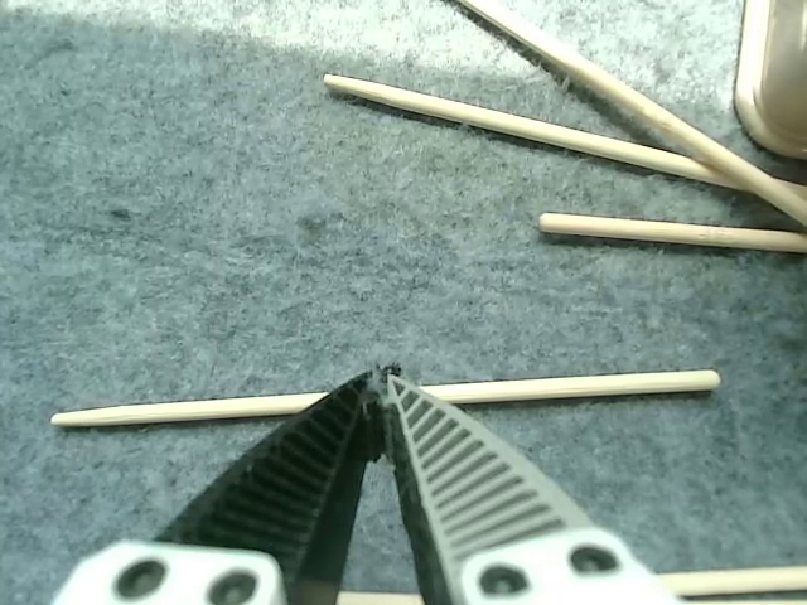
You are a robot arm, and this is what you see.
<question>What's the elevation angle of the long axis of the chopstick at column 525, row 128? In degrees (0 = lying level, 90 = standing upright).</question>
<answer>0 degrees</answer>
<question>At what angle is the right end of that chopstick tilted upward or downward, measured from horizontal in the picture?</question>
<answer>14 degrees down</answer>
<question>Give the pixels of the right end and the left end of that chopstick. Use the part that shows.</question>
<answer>column 745, row 182 and column 324, row 78</answer>
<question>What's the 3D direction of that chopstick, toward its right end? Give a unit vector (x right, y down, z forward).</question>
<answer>x=0.95, y=0.28, z=-0.13</answer>
